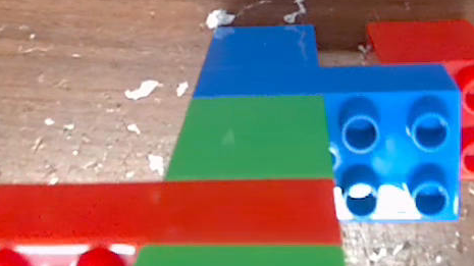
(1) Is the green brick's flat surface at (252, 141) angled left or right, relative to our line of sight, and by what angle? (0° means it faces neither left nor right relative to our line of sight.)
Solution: left by 6°
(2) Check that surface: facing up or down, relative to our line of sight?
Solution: up
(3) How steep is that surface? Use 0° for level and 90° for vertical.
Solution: 87°
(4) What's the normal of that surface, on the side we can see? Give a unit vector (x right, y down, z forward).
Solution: [-0.05, -0.92, -0.38]
